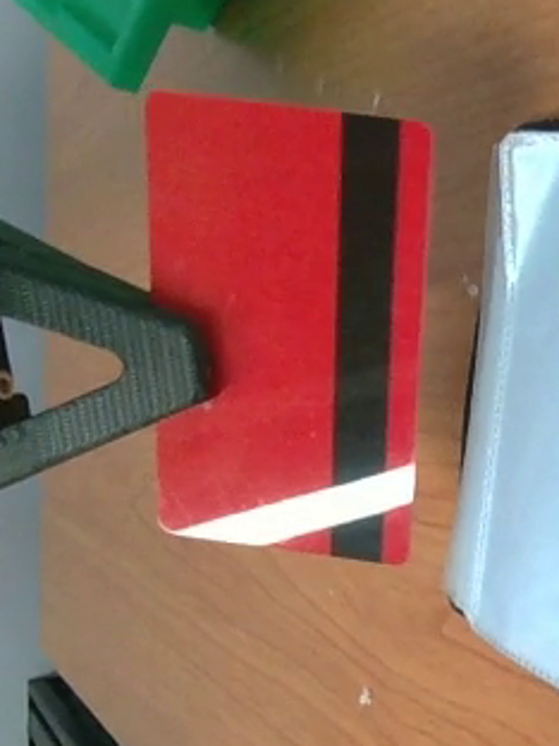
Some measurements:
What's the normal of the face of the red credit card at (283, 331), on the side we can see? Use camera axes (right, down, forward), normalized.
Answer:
[-0.39, 0.16, -0.91]
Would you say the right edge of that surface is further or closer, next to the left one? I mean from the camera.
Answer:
Closer.
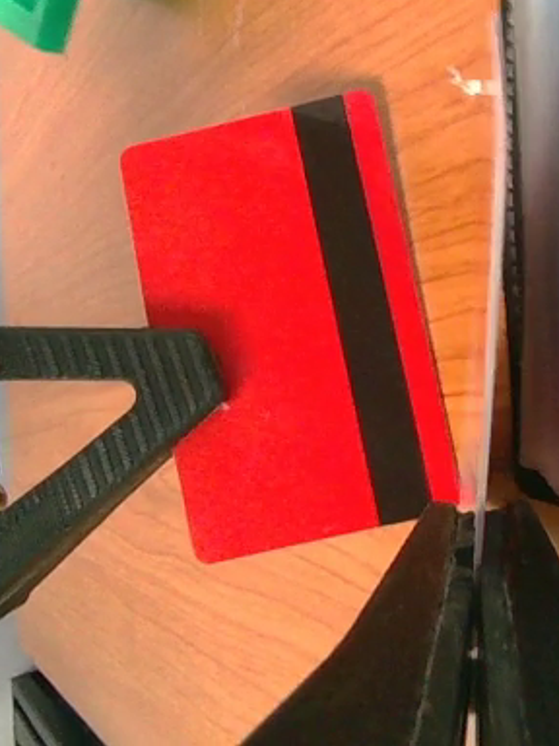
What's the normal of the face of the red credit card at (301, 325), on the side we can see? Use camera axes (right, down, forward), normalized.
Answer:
[-0.24, 0.00, -0.97]
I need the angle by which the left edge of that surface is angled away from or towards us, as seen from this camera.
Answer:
Away from us by 12°.
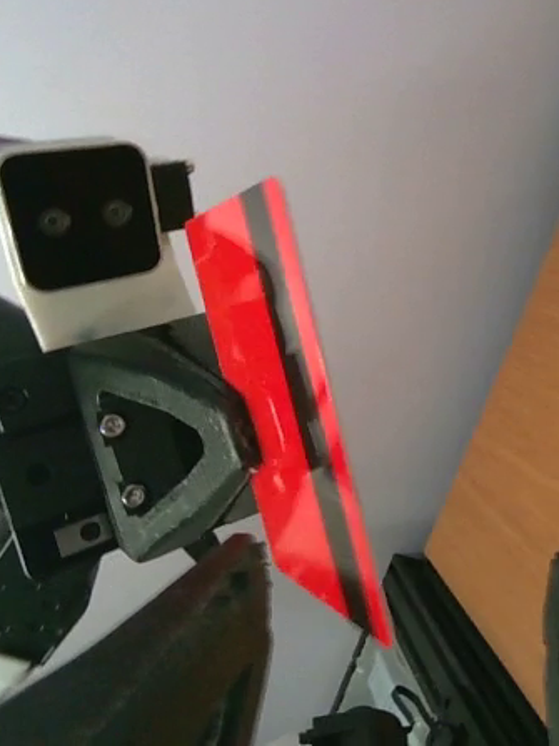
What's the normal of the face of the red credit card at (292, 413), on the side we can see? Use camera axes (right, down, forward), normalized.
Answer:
[-0.89, 0.27, -0.38]
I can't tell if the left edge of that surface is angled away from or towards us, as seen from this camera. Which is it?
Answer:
Away from us.
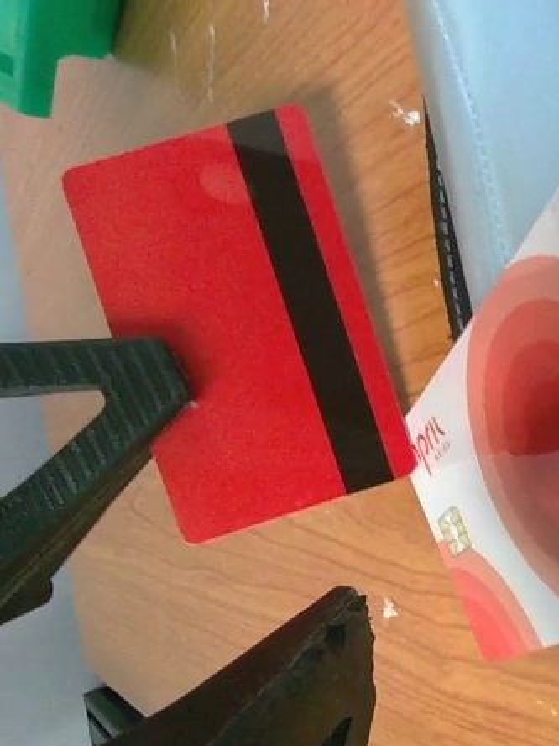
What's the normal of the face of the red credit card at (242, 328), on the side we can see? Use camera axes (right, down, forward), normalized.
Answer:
[-0.27, -0.04, -0.96]
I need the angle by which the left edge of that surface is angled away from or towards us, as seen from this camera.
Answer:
Away from us by 19°.
